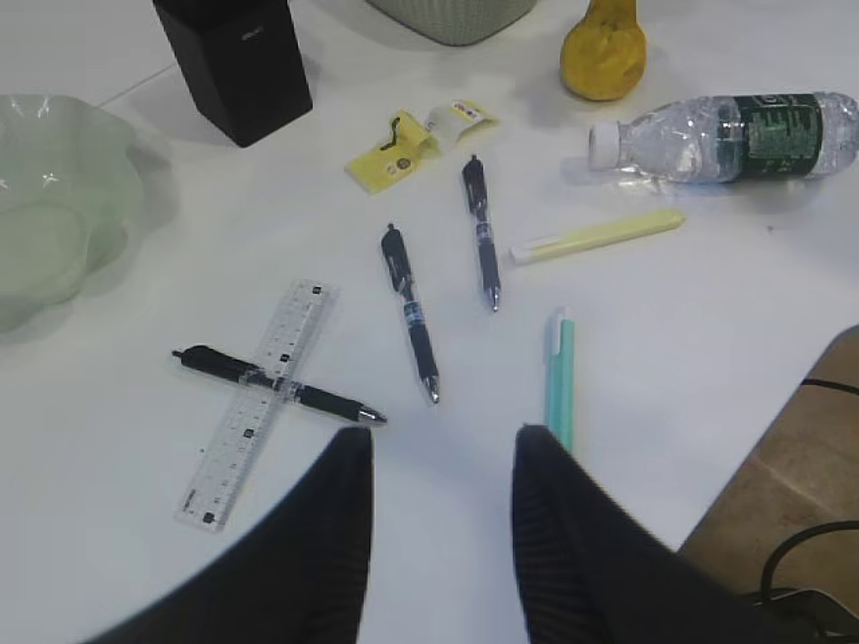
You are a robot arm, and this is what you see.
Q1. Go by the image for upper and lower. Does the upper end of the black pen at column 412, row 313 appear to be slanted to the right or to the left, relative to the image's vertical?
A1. left

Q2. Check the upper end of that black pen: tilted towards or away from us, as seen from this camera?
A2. away

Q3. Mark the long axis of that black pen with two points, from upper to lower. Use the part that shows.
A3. column 388, row 225 and column 437, row 402

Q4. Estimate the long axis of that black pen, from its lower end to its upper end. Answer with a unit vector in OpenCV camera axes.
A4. [-0.24, -0.81, 0.54]

